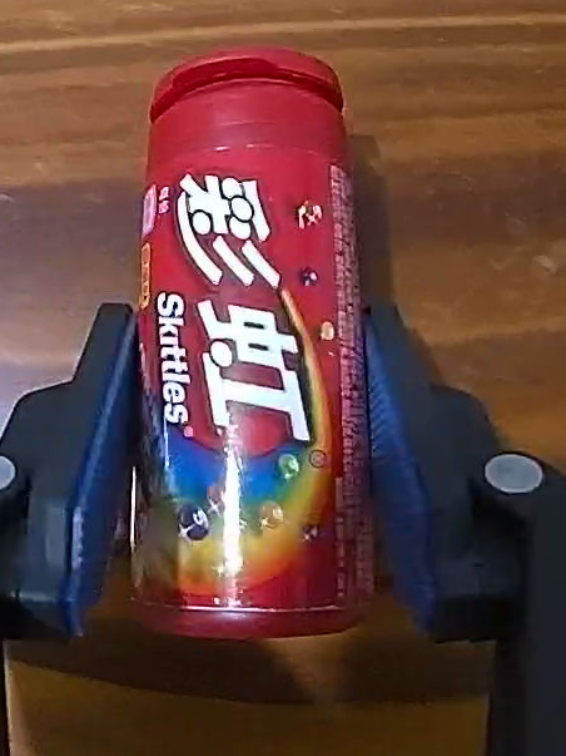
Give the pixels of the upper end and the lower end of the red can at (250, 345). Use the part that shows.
(242, 50) and (258, 637)
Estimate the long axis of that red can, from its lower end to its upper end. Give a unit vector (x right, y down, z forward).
x=-0.04, y=-0.98, z=0.17
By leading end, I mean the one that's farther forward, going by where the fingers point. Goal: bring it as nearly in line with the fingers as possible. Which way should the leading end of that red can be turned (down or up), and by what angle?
Turn it down by 46°.
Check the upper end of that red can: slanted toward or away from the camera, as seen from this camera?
Away from the camera.
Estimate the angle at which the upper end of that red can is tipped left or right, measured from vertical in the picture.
Left by 2°.
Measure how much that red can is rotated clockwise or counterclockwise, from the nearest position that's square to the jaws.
Counterclockwise by 2°.
